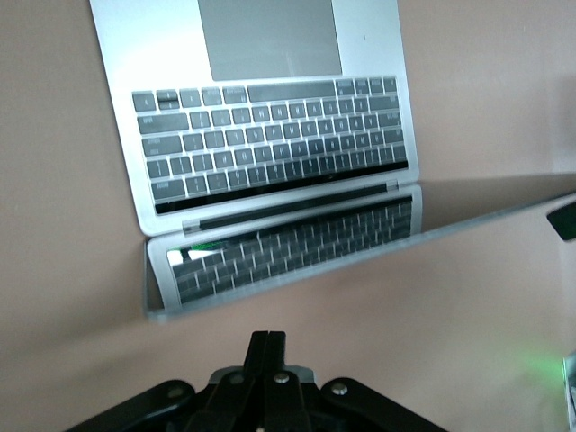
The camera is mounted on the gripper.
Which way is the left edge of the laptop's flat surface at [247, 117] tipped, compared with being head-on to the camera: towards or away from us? towards us
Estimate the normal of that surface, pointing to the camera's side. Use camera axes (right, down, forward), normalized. [0.38, 0.04, -0.93]
